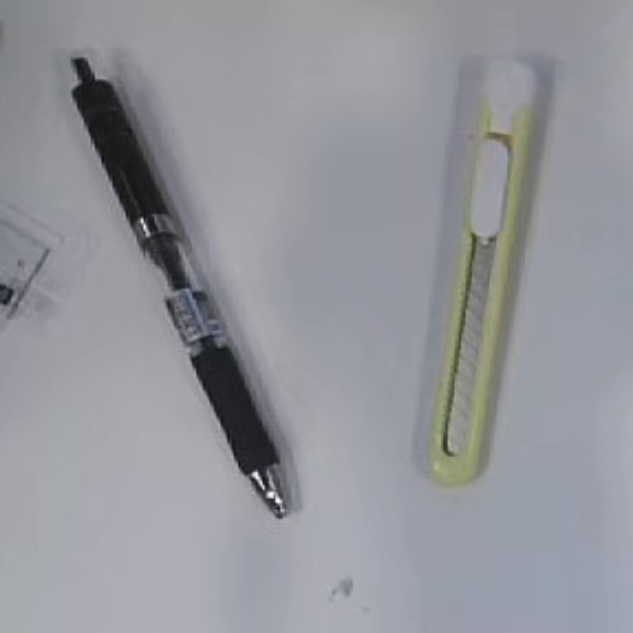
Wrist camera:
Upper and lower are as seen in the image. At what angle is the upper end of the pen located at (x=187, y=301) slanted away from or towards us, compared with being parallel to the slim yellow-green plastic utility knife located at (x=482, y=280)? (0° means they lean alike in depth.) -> Away from us by 15 degrees.
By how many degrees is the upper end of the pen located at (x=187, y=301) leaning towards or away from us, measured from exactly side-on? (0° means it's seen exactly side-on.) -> Away from us by 14 degrees.
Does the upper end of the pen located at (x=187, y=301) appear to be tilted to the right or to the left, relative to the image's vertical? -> To the left.
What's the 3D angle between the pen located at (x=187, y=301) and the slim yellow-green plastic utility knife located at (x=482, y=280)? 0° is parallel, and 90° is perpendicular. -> 31 degrees.
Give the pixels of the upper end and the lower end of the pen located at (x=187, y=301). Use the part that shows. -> (x=78, y=57) and (x=284, y=515)
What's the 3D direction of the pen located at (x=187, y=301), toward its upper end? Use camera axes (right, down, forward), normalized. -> (-0.36, -0.91, 0.20)
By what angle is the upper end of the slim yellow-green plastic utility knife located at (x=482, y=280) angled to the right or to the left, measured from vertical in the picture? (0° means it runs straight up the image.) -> To the right by 7 degrees.
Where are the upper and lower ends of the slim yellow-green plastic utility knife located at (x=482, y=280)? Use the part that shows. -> (x=508, y=60) and (x=456, y=486)
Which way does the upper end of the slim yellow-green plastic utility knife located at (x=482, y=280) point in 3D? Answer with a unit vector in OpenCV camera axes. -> (0.13, -0.99, -0.02)
